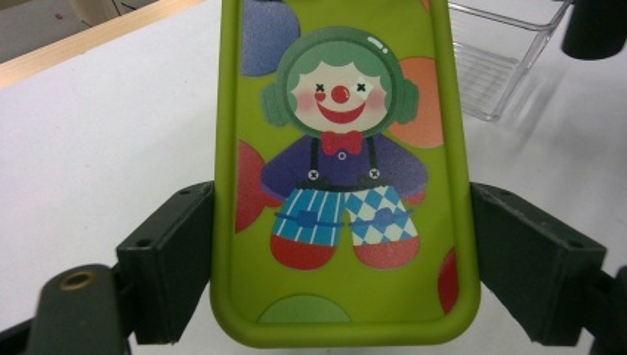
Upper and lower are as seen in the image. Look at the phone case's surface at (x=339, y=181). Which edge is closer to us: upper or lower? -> The lower edge.
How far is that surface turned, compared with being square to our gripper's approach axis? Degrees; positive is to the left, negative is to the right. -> -2
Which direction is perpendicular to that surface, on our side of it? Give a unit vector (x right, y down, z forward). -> (0.02, -0.16, -0.99)
